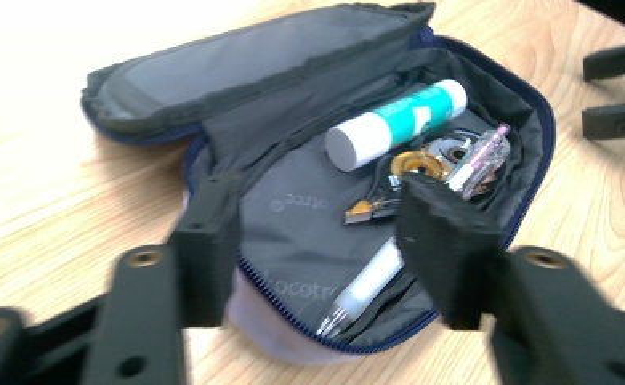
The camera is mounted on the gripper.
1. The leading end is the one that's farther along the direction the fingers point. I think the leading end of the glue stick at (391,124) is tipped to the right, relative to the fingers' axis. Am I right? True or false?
True
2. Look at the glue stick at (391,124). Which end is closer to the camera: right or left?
Left
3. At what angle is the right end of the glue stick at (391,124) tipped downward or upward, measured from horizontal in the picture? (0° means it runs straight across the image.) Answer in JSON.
{"direction": "up", "degrees": 27}
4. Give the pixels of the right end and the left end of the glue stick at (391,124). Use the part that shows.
(463,88) and (328,156)
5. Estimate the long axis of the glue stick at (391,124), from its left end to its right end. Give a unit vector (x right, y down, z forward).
(0.78, -0.42, 0.46)
